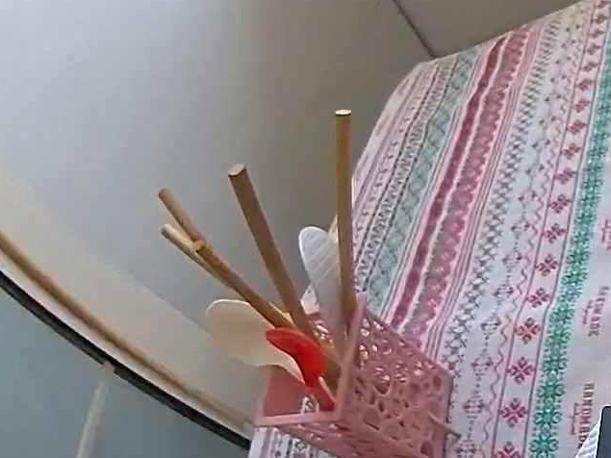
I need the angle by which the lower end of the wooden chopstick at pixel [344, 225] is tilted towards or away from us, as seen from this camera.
Away by 26 deg
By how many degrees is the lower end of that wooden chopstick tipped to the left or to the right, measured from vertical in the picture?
Right by 2 deg
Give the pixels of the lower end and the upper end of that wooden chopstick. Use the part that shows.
[352, 339] and [343, 110]
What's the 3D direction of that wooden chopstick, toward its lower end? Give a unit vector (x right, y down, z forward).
(0.08, 0.90, 0.43)
